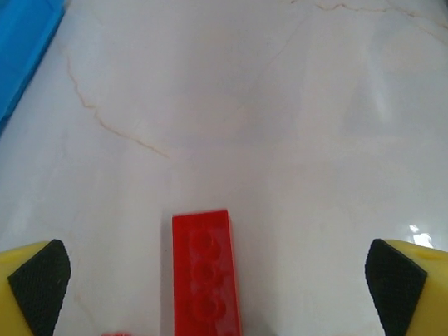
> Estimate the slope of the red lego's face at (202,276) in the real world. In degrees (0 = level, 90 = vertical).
2°
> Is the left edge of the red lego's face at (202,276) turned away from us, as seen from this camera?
yes
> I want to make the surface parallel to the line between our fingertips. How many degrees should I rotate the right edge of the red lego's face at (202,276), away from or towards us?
turn it away from us by 7°
